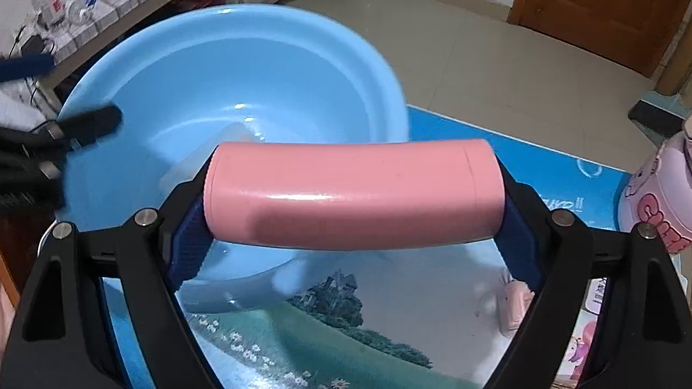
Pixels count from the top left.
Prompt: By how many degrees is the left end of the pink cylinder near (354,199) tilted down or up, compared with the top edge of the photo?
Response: 1° up

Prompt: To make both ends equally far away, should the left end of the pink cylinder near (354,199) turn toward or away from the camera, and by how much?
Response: turn it 2° away from the camera

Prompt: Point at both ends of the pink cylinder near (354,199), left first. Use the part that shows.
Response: (204,187) and (504,191)

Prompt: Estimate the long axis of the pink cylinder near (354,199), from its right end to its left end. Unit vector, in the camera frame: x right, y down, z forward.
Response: [-1.00, -0.02, 0.00]

